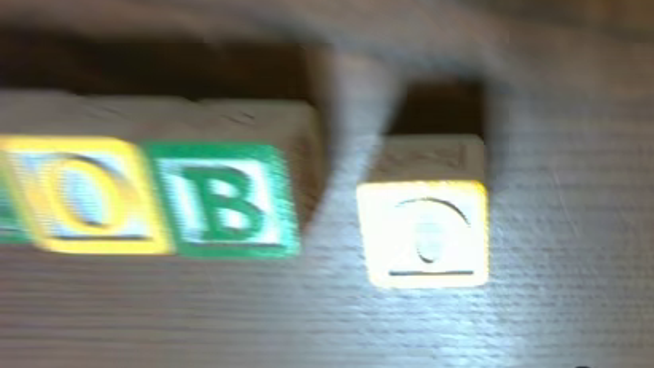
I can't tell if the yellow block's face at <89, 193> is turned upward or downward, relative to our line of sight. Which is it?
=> down
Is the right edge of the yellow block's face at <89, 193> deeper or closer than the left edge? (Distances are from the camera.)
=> closer
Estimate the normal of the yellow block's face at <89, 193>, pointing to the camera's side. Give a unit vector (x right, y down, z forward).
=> x=-0.24, y=0.42, z=-0.88
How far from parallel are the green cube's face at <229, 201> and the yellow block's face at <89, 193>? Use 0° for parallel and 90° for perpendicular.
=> 0°
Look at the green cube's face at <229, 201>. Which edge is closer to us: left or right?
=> right
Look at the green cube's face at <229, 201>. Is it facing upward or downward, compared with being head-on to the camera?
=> down
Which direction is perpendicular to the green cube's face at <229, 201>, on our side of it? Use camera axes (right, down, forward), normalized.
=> x=-0.24, y=0.41, z=-0.88
